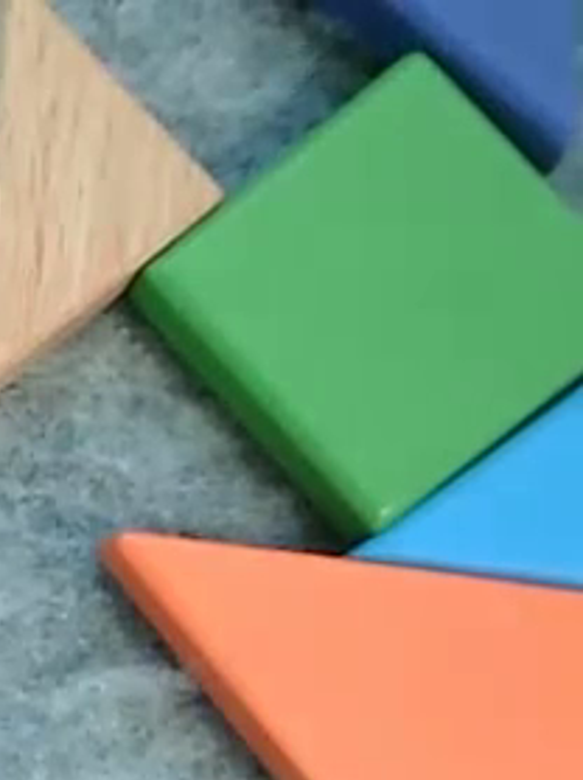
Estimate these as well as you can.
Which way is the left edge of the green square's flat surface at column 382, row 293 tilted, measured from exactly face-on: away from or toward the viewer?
toward

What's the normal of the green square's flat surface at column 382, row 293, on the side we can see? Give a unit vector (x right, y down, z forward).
[0.30, -0.29, -0.91]

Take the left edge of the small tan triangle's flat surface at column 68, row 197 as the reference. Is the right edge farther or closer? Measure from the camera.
farther

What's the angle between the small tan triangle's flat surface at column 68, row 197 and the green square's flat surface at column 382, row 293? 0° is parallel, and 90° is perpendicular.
2°

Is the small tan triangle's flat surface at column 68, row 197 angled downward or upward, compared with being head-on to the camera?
up

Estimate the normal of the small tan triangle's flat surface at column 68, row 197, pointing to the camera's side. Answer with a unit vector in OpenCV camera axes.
[0.32, -0.31, -0.89]

